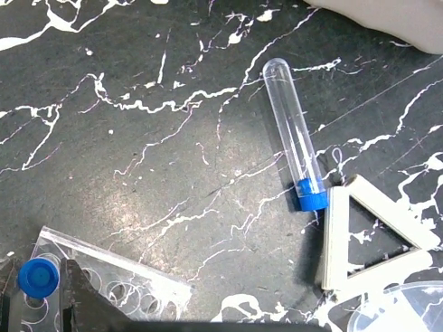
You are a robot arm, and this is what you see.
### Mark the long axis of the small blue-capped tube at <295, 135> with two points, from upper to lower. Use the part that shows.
<273, 59> and <316, 210>

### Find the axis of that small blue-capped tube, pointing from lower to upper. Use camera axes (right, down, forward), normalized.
(-0.27, -0.96, 0.09)

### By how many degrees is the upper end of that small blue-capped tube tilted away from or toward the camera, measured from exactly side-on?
6° away

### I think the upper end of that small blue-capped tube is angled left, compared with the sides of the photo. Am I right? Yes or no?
Yes

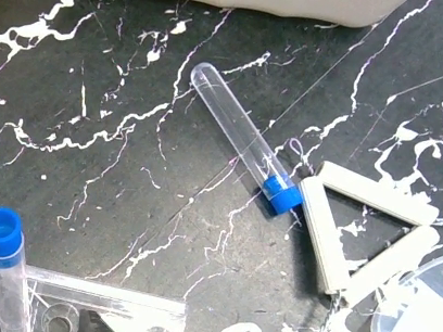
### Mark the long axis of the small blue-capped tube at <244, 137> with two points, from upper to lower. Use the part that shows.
<196, 66> and <293, 208>

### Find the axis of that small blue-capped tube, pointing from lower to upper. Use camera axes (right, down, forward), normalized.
(-0.53, -0.82, 0.20)

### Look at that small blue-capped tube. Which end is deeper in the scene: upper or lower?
Upper

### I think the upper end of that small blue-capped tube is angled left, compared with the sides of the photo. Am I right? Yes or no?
Yes

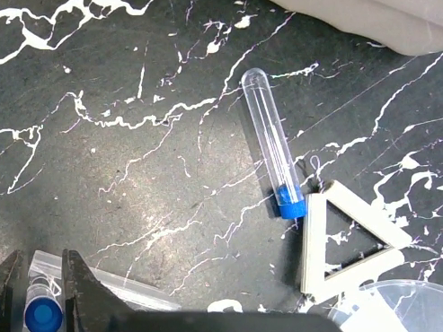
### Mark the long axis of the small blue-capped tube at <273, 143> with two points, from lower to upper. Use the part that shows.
<294, 218> and <252, 68>

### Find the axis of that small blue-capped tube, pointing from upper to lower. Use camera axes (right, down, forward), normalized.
(0.27, 0.96, 0.05)

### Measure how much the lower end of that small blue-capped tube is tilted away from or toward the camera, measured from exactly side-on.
2° away

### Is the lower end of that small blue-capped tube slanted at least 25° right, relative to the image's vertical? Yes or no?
No

